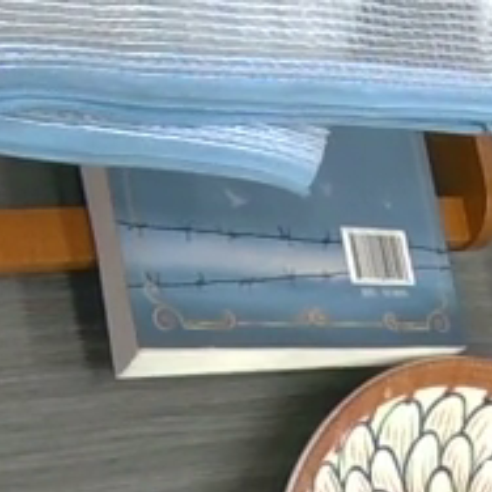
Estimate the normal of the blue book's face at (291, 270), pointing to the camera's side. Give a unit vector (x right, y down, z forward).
[0.45, -0.41, -0.80]
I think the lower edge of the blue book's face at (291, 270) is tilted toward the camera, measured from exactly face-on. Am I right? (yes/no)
yes
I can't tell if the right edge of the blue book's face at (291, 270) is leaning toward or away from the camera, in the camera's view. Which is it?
away
